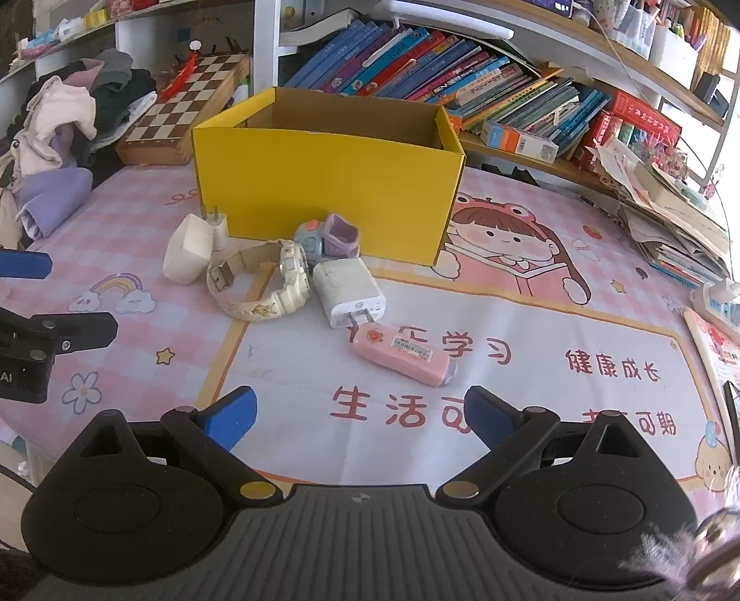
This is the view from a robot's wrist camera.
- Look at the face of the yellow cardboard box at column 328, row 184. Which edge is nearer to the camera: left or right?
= right
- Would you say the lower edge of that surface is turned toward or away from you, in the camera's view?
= away
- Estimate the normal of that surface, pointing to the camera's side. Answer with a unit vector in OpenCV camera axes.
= [-0.10, 0.69, -0.71]
